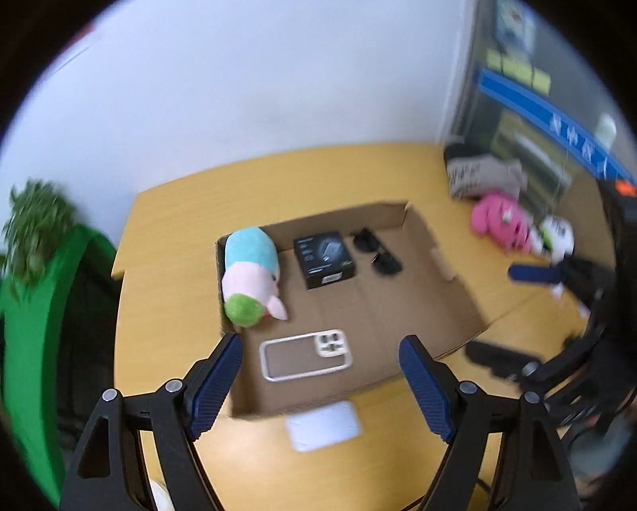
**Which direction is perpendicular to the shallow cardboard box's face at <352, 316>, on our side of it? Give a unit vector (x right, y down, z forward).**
(0.00, -0.62, -0.79)

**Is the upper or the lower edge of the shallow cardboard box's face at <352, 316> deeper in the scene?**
The upper edge

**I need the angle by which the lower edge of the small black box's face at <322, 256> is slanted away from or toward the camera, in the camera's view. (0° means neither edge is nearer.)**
38 degrees toward the camera

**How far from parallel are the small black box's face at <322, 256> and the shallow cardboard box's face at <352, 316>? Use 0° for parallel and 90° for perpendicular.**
2 degrees

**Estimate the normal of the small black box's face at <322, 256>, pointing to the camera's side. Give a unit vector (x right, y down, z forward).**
(0.04, -0.61, -0.79)

